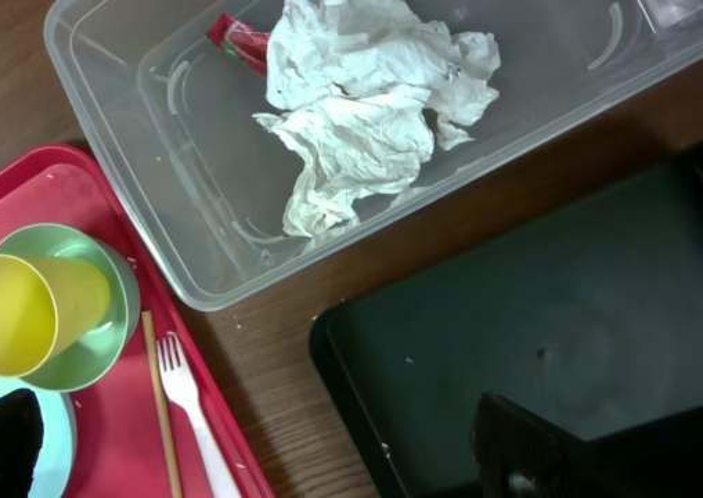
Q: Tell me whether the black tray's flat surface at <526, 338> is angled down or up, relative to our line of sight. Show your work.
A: Normal (right, down, forward): x=0.00, y=0.08, z=-1.00
Result: down
